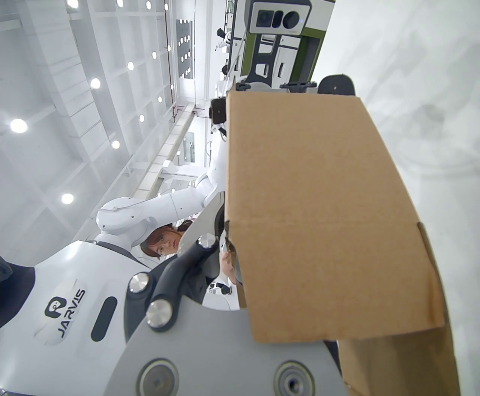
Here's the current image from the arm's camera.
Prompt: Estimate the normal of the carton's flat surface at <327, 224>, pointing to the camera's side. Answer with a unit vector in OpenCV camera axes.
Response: x=0.05, y=-0.42, z=-0.91

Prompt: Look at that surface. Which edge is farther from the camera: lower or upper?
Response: upper

